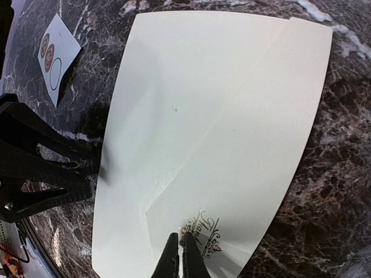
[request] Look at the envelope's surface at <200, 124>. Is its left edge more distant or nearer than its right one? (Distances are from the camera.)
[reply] more distant
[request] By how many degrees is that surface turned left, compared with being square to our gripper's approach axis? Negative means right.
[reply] 33
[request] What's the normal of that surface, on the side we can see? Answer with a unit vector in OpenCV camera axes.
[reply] (-0.49, 0.04, -0.87)
